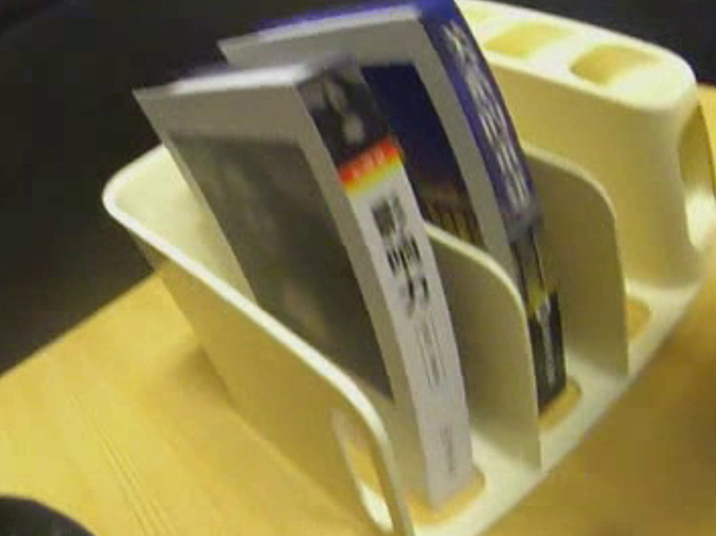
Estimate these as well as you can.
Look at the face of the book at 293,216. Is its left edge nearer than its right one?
nope
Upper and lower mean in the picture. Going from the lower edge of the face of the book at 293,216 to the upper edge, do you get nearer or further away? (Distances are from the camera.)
nearer
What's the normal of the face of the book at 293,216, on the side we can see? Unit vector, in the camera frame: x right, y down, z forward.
[-0.74, 0.49, -0.46]
